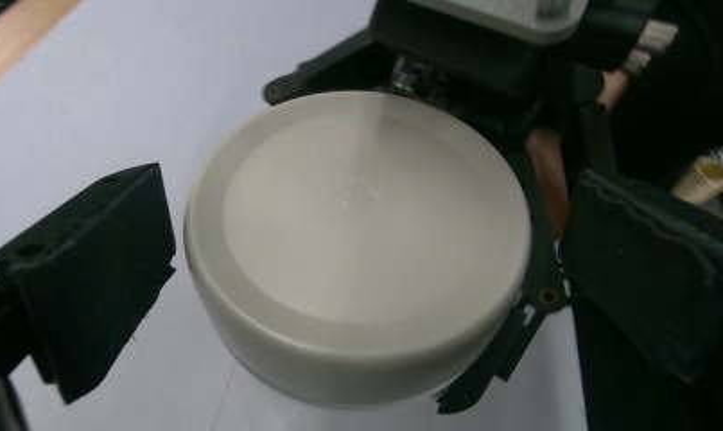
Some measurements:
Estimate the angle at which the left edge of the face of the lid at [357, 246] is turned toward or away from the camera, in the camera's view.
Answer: Toward by 2°
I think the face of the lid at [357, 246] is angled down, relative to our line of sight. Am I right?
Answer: No
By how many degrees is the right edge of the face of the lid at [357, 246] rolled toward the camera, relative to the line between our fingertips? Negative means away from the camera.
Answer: 0
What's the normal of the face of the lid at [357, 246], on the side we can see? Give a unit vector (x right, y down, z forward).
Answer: [0.04, -0.56, -0.83]
